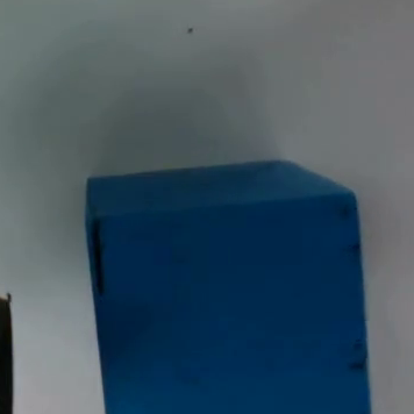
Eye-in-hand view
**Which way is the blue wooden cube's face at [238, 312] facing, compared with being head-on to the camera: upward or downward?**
downward

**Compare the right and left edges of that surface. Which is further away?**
the right edge

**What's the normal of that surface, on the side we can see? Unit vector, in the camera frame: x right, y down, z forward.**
(0.17, 0.15, -0.98)

